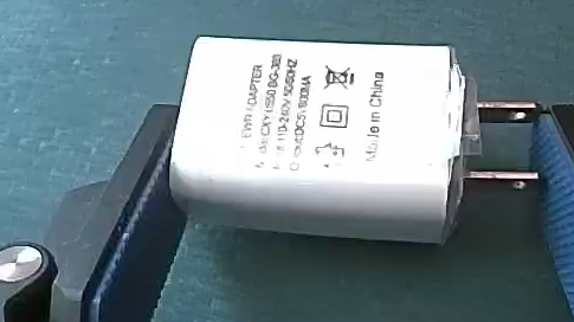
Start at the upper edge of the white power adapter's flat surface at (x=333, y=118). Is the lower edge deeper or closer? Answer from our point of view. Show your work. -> Normal (right, down, forward): x=-0.13, y=-0.36, z=-0.92
Result: closer
